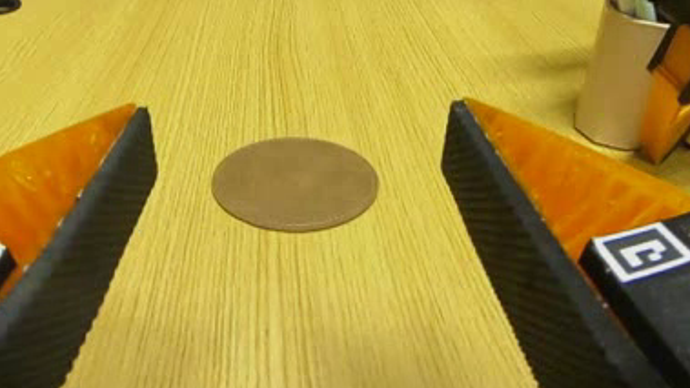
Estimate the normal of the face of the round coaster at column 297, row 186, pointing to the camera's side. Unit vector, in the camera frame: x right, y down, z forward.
[0.05, -0.70, -0.72]
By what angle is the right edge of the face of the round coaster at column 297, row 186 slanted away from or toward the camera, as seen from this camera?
1 degree away
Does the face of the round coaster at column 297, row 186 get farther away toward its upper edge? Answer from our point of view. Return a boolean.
true
